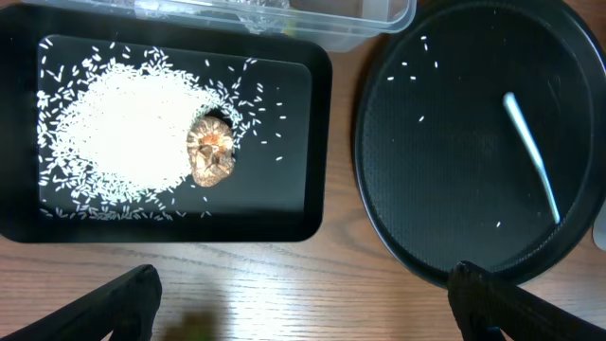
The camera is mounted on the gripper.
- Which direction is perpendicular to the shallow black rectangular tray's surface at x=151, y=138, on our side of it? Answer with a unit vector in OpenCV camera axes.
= (0.21, 0.10, -0.97)
